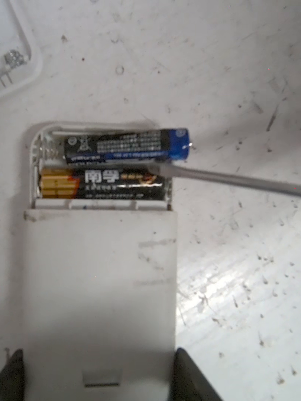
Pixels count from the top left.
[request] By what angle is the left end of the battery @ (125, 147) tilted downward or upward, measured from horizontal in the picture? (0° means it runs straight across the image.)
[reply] Down by 5°.
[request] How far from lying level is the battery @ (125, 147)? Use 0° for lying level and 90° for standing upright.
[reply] 9°.
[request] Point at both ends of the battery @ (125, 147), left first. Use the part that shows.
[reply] (63, 152) and (190, 142)
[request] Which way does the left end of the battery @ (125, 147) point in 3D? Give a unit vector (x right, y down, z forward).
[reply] x=-0.99, y=0.05, z=-0.12
